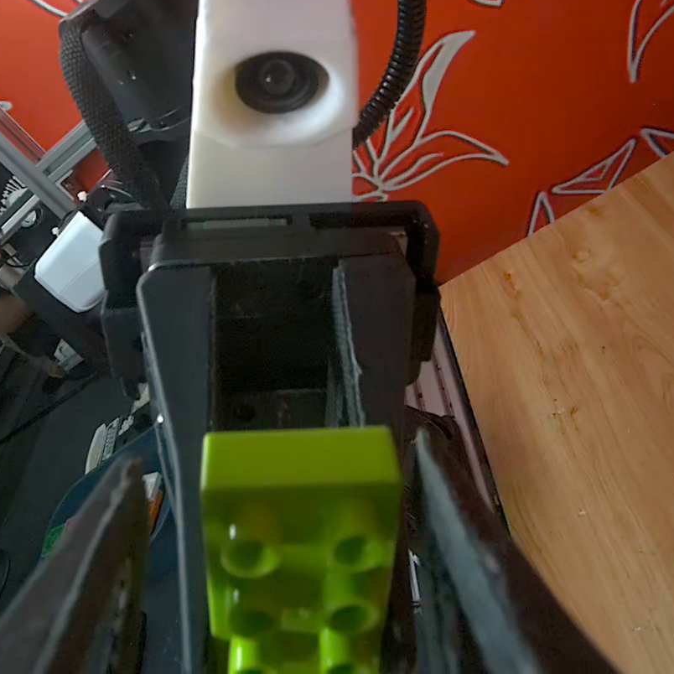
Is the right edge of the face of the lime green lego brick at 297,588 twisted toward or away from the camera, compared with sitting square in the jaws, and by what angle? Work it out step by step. Normal (right, down, forward): (0.10, 0.57, -0.81)
Line between the fingertips: (1.00, -0.01, 0.09)
Result: away by 1 deg
